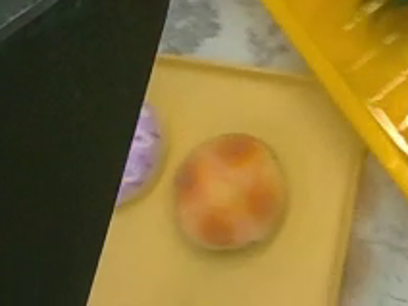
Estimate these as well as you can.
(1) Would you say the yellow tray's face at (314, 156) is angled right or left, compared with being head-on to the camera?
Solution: left
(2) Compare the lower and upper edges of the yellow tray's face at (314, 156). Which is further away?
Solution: upper
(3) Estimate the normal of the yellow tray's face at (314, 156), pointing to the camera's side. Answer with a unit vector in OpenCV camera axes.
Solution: (-0.29, -0.17, -0.94)
